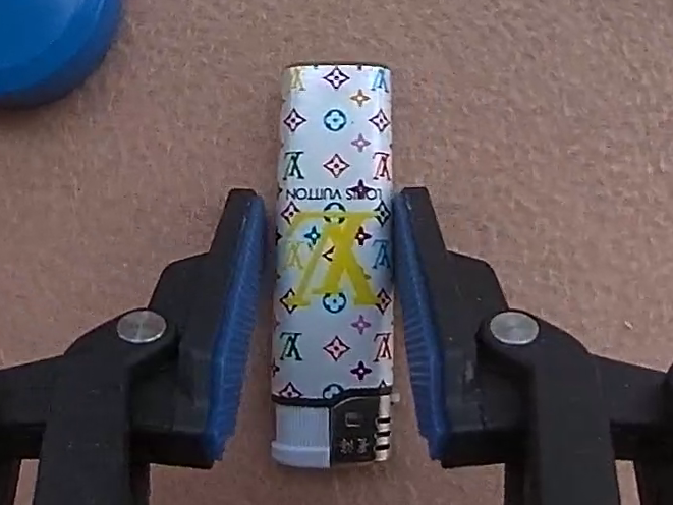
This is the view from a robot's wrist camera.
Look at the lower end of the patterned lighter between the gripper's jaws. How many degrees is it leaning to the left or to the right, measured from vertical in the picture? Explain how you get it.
Ends: lower (329, 467); upper (337, 64)
Result: 1° left
